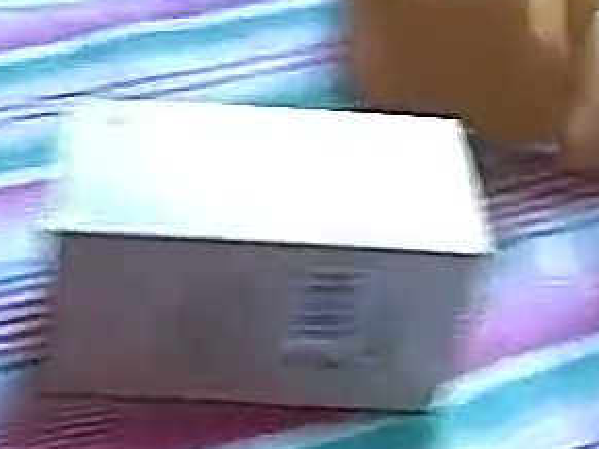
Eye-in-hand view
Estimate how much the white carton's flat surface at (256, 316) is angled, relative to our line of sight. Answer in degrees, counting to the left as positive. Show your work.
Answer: Normal (right, down, forward): [0.06, 0.57, -0.82]
Result: -2
